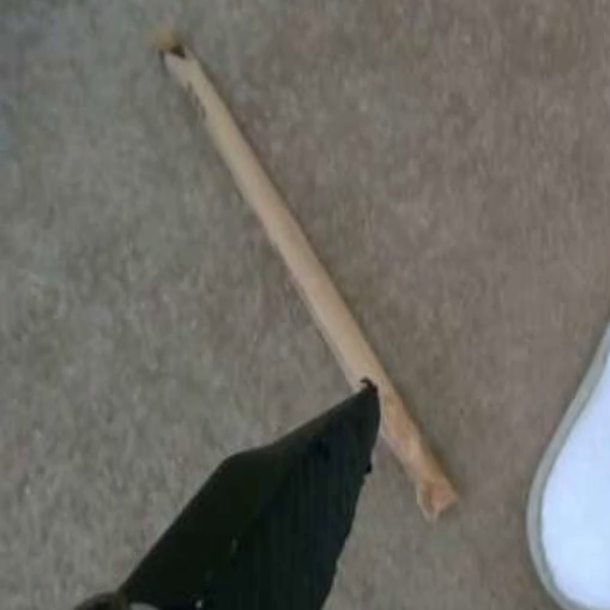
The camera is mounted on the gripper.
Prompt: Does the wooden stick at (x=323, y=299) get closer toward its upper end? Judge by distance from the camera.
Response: No.

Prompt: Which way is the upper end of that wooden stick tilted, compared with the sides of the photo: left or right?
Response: Left.

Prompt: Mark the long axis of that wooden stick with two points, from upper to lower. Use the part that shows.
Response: (x=166, y=34) and (x=447, y=508)

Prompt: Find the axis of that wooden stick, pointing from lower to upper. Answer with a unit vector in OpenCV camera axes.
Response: (-0.51, -0.72, 0.46)

